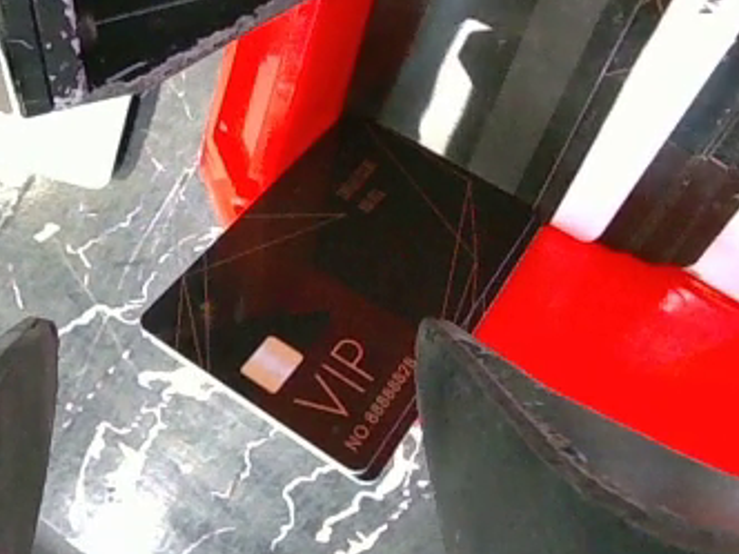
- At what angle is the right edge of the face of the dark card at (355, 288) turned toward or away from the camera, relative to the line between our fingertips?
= Away from the camera by 6 degrees
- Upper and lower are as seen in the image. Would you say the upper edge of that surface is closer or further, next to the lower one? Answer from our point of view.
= Further
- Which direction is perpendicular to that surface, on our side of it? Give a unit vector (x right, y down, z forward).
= x=0.21, y=-0.59, z=-0.78
